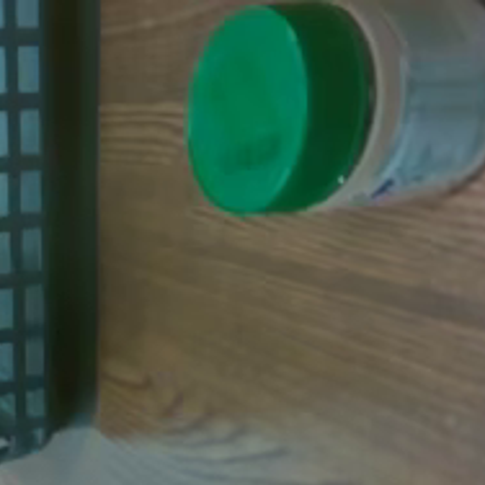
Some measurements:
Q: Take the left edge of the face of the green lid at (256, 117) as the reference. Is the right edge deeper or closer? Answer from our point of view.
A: closer
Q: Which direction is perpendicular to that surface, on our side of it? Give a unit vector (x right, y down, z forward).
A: x=-0.74, y=0.06, z=-0.67
